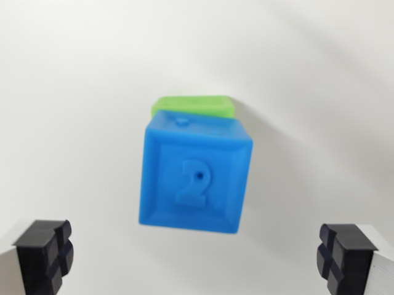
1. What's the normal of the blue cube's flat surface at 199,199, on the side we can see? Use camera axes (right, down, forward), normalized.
x=0.03, y=0.22, z=-0.97
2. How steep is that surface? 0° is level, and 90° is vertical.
4°
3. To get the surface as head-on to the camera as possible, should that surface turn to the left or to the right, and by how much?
turn it left by 2°
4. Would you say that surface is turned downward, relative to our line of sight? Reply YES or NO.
YES
